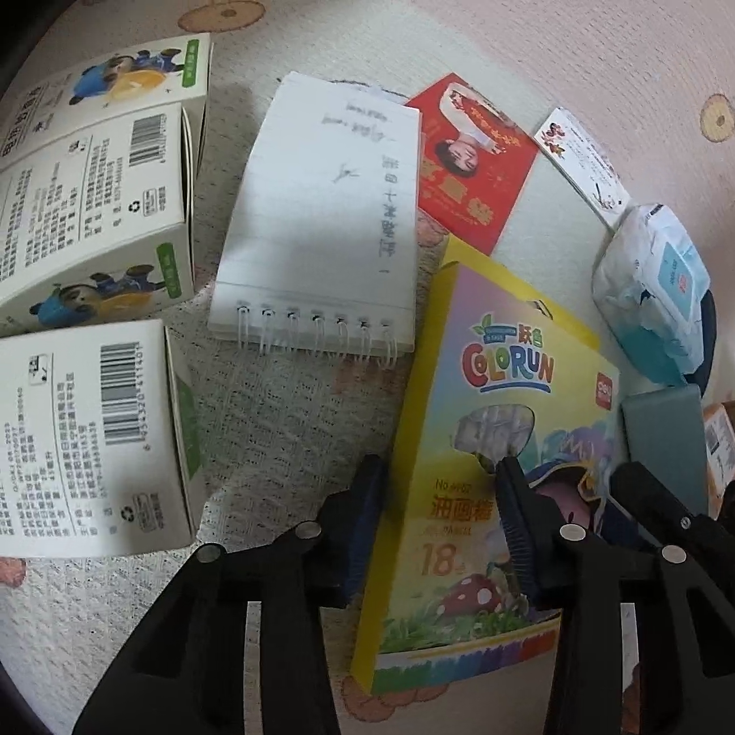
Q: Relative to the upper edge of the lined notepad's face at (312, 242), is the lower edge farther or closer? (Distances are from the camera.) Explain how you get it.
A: Normal (right, down, forward): x=0.34, y=-0.16, z=-0.93
Result: closer
